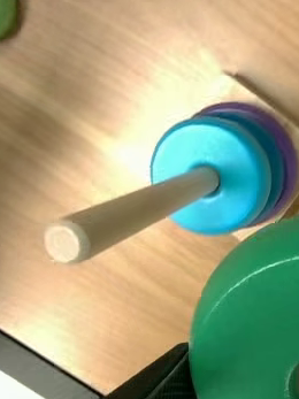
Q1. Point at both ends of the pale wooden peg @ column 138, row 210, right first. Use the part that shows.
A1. column 217, row 173 and column 48, row 252

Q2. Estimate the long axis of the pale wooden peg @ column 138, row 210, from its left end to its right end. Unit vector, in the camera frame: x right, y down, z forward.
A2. (0.46, -0.22, 0.86)

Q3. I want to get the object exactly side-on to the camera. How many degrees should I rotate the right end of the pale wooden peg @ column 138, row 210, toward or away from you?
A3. Turn it toward me by 61°.

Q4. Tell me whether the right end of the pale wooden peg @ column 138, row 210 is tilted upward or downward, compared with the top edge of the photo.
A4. Upward.

